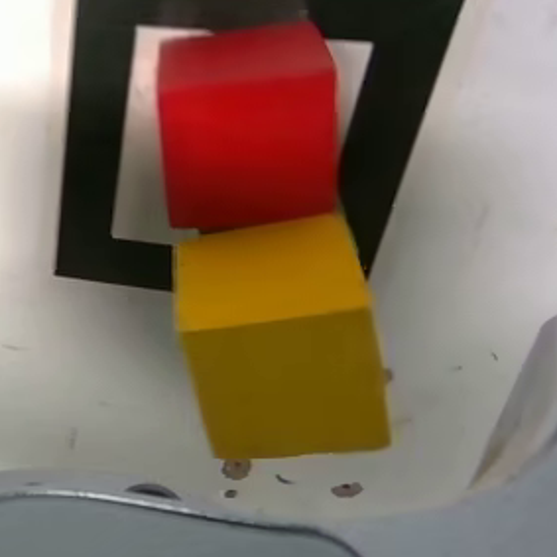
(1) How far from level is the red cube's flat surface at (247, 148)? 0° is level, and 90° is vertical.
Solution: 2 degrees.
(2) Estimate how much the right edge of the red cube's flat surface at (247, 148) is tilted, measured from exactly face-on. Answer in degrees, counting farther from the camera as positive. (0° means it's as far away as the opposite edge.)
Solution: 6
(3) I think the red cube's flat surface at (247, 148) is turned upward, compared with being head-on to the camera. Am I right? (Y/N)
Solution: N
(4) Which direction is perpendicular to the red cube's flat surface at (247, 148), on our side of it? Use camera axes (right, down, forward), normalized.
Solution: [0.12, 0.54, -0.83]
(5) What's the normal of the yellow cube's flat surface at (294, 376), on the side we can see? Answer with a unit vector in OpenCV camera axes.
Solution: [0.16, 0.58, -0.80]
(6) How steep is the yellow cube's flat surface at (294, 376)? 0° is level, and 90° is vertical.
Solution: 4 degrees.
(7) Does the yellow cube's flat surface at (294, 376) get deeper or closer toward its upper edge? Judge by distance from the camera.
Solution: Closer.
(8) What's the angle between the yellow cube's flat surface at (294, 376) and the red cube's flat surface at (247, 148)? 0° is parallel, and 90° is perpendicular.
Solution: 3 degrees.
